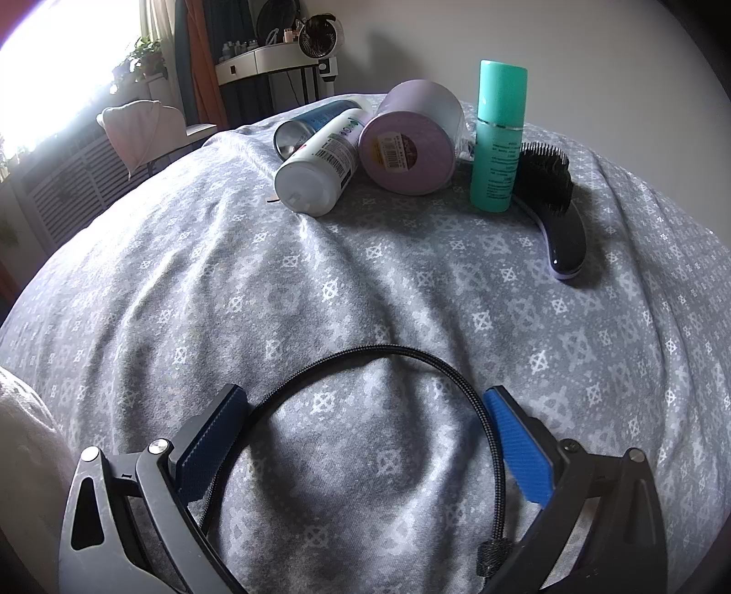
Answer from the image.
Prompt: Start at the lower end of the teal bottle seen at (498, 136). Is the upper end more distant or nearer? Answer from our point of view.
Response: Nearer

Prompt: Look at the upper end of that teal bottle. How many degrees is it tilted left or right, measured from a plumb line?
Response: Left by 4 deg

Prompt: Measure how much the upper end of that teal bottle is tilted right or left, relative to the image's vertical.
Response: Right by 6 deg

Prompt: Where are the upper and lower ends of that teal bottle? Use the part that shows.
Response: (503, 63) and (487, 211)

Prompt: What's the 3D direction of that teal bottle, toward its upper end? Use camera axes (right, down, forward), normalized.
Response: (-0.06, -0.70, -0.71)

